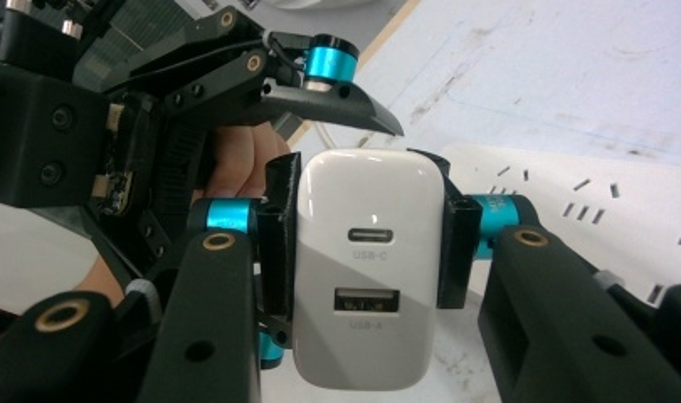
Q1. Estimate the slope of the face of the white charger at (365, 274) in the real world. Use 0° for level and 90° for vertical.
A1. 59°

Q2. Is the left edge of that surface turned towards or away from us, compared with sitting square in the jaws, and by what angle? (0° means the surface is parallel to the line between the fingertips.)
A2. Away from us by 3°

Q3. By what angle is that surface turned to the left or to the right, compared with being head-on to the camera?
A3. To the right by 4°

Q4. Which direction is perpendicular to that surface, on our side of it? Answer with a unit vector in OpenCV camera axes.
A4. x=0.00, y=0.07, z=-1.00

